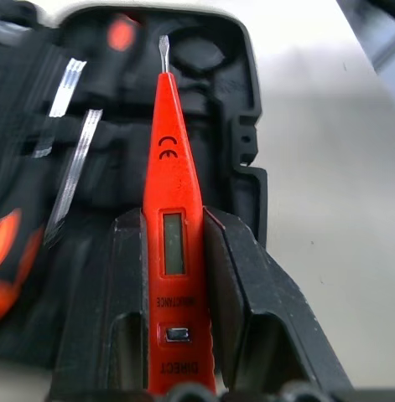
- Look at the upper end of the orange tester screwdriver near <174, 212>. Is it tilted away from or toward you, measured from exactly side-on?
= away from me
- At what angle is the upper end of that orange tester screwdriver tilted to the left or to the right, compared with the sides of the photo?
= to the left by 3 degrees
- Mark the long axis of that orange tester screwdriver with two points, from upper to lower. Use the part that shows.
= <164, 37> and <183, 393>
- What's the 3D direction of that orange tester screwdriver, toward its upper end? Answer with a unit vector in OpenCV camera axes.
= [-0.08, -0.87, 0.49]
